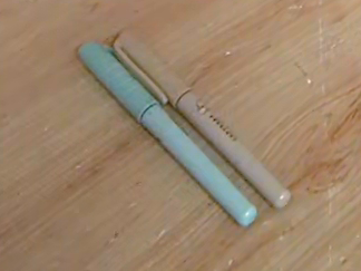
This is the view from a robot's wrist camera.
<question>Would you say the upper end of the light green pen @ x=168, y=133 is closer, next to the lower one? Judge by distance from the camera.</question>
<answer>Nope</answer>
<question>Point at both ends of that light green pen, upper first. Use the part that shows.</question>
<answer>x=83, y=44 and x=253, y=220</answer>
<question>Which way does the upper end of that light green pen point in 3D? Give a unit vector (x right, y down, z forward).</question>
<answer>[-0.64, -0.62, 0.46]</answer>
